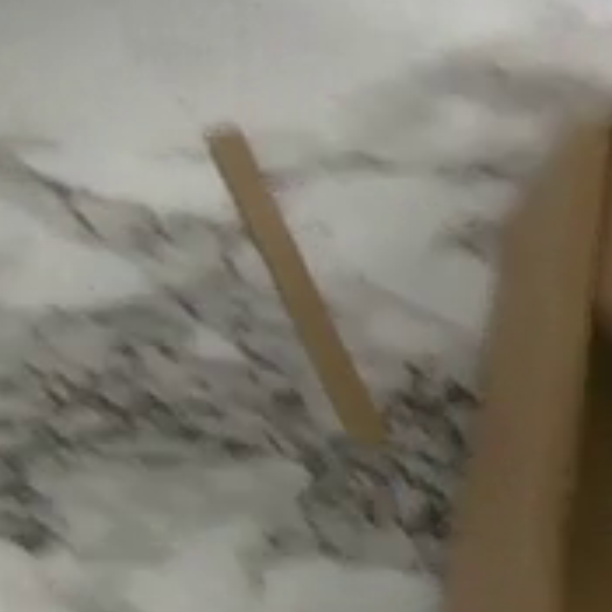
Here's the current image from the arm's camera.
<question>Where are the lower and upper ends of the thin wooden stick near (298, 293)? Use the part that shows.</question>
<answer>(374, 449) and (219, 128)</answer>
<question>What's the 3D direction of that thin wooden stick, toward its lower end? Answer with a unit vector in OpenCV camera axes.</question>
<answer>[0.39, 0.91, -0.10]</answer>
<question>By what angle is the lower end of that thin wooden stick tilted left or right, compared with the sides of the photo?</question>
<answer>Right by 26°.</answer>
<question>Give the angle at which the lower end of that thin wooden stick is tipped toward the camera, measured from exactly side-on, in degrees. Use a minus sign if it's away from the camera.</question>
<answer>7</answer>
